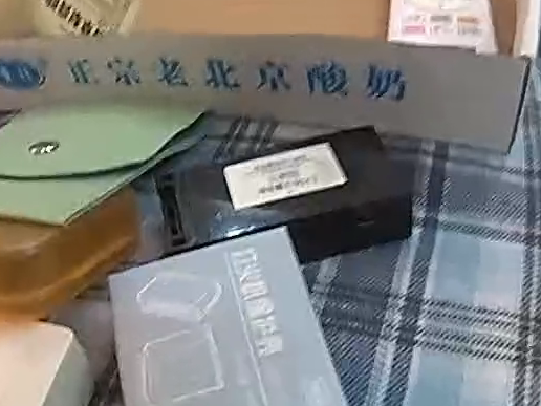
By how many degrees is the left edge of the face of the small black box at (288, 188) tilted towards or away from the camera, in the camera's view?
7° away
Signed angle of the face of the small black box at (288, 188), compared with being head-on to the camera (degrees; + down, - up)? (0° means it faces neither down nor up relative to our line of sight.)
-47
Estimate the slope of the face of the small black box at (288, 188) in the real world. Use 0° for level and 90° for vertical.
2°
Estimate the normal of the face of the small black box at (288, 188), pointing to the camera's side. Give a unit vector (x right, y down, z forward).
(-0.11, -0.72, -0.69)
